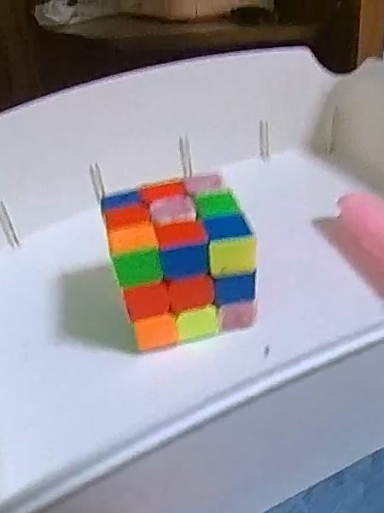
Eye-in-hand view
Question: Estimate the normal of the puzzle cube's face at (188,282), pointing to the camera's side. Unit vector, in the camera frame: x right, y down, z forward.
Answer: x=0.17, y=0.55, z=-0.81

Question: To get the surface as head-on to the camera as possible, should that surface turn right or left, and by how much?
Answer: Turn it 12 deg left

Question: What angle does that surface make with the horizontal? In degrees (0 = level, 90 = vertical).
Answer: 89 deg

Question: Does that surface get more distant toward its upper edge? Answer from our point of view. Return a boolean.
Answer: False

